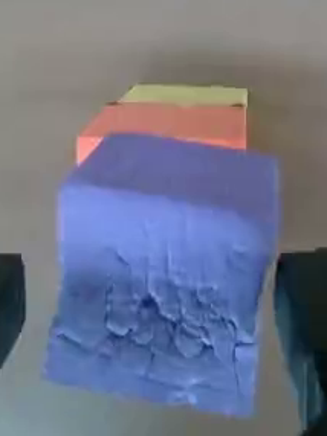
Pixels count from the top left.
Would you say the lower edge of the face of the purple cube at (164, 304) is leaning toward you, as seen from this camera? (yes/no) No.
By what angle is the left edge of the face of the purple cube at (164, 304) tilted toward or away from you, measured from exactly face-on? 10 degrees away.
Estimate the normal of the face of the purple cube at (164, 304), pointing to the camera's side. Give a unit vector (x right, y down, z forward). [-0.16, 0.27, -0.95]
